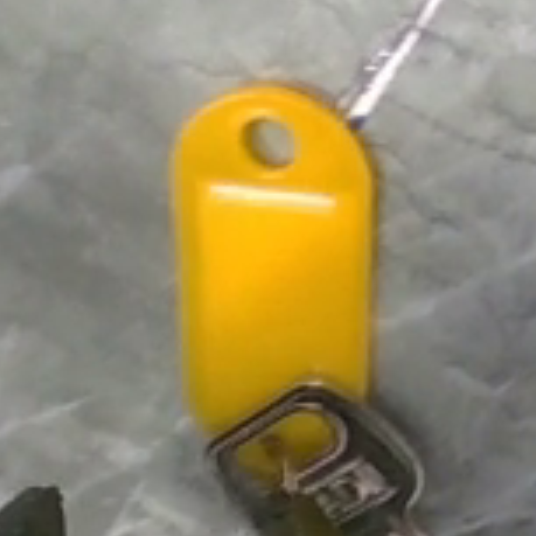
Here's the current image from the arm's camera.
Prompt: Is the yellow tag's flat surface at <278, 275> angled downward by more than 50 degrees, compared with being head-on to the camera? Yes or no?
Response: no

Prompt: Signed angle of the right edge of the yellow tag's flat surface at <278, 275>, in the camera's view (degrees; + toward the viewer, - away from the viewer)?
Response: 21

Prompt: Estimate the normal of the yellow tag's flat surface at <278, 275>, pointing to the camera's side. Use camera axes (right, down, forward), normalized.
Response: [-0.32, 0.45, -0.83]

